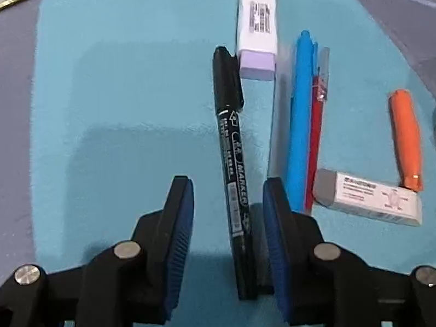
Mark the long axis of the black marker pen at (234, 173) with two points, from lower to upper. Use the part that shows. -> (247, 300) and (222, 46)
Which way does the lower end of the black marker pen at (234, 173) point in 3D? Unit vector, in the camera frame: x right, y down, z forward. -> x=0.06, y=0.90, z=-0.43
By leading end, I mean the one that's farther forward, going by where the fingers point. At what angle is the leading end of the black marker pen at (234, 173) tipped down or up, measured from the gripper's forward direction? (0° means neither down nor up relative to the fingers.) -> 39° up.
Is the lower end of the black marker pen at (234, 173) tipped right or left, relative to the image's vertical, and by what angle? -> 6° right.
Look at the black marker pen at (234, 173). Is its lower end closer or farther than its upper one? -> Closer.
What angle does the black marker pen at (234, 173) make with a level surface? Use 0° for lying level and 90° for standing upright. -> 1°.
